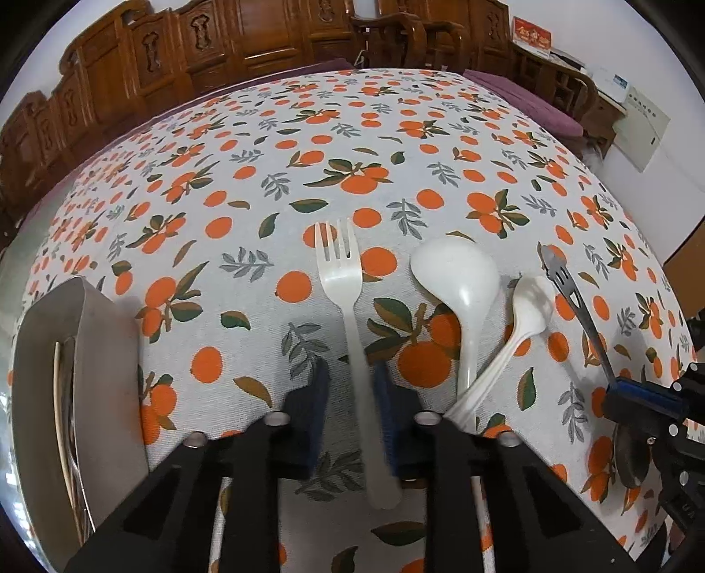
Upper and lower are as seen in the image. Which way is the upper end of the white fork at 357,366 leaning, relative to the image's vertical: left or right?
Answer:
Left.
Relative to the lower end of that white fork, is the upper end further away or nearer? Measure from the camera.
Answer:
Further away.
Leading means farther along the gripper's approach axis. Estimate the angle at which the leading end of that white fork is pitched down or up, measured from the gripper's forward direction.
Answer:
46 degrees up.
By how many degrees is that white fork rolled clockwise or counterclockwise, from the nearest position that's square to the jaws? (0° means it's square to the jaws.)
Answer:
13 degrees counterclockwise.
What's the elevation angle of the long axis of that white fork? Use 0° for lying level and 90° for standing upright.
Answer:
1 degree.
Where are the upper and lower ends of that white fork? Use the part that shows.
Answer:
332,220 and 384,509
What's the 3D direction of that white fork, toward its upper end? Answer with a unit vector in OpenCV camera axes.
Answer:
[-0.16, -0.84, 0.52]
